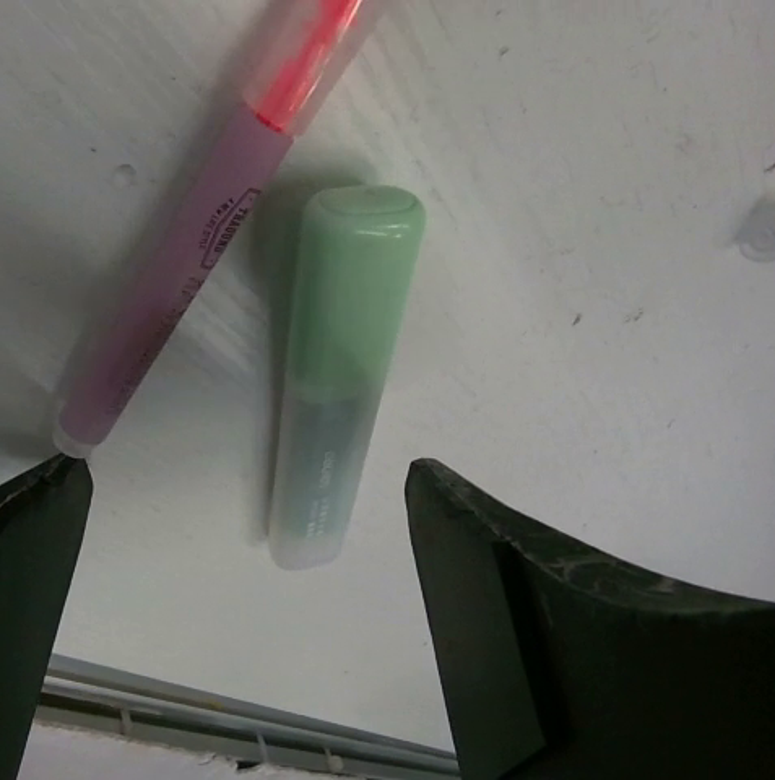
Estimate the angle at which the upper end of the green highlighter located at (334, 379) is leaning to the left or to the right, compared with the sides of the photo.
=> 11° right
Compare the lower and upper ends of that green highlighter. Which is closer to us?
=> upper
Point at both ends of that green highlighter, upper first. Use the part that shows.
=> (370, 183) and (298, 571)
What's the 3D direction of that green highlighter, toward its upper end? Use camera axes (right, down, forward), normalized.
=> (0.19, -0.72, -0.67)
